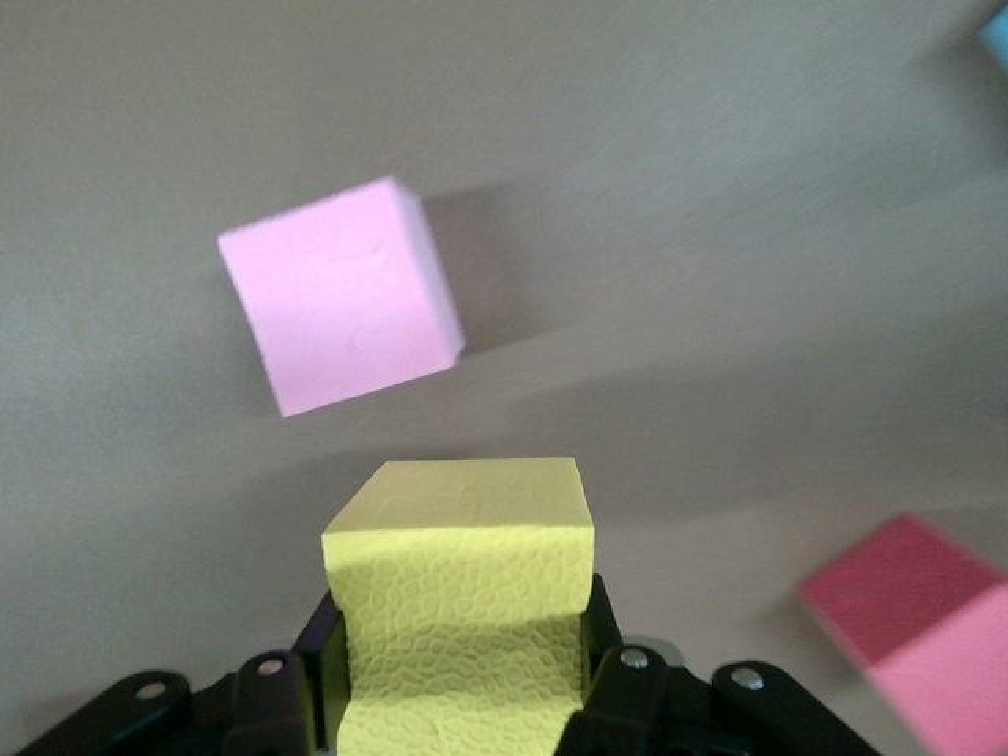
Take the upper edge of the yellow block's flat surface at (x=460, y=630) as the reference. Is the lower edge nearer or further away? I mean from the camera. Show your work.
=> Normal (right, down, forward): [-0.03, 0.09, -1.00]
Result: further away
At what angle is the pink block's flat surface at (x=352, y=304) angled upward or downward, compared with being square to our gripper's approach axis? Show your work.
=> Normal (right, down, forward): [-0.01, 0.18, -0.98]
Fingers: [0.00, -0.11, 0.99]
Result: 4 degrees down
